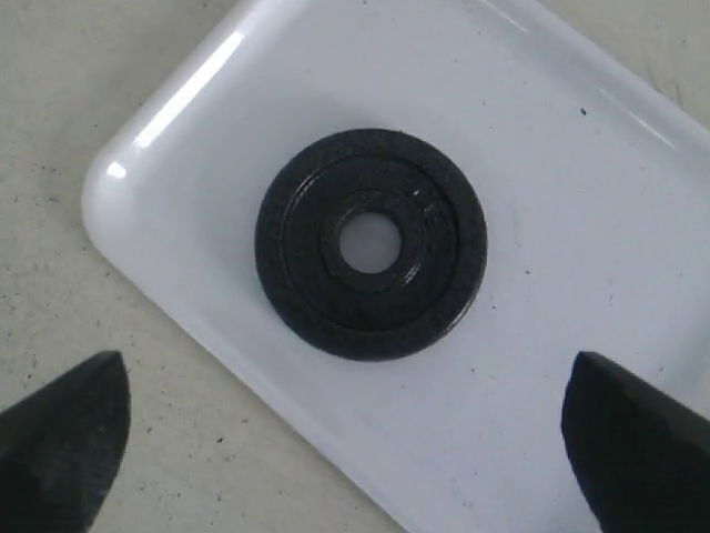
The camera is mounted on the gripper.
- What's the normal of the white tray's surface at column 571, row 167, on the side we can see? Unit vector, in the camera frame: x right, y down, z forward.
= [0.00, -0.10, -0.99]
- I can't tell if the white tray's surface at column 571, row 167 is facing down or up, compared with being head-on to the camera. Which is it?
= Up
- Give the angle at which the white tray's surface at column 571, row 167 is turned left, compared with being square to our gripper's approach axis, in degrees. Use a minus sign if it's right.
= 1
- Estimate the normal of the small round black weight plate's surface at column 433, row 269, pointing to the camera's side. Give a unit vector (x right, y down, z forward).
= [-0.04, -0.09, -1.00]
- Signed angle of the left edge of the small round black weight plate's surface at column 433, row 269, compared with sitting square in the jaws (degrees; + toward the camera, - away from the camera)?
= -4
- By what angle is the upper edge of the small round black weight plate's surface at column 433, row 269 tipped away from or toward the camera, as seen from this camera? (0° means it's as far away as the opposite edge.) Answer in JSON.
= {"direction": "away", "degrees": 5}
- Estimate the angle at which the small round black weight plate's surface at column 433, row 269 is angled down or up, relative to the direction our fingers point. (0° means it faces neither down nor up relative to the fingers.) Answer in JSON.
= {"direction": "up", "degrees": 28}
